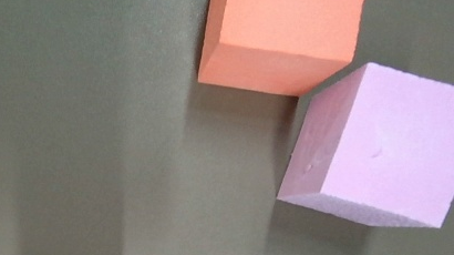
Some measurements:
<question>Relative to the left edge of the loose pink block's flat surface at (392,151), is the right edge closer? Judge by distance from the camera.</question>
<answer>no</answer>
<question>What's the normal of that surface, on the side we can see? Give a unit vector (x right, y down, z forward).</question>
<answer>(0.22, -0.18, -0.96)</answer>
